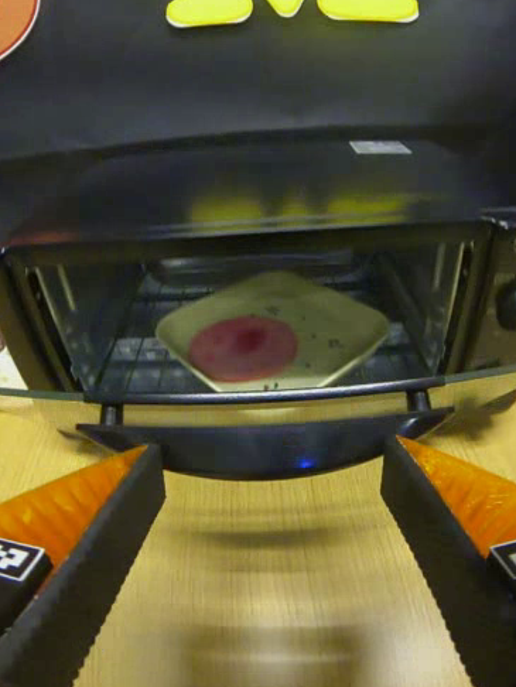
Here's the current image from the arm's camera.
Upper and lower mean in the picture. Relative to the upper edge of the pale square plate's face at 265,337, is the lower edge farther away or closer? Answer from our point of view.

closer

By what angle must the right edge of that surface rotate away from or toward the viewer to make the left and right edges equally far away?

turn it 5° away from the viewer

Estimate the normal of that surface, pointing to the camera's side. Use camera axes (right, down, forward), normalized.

(-0.08, -0.67, -0.74)

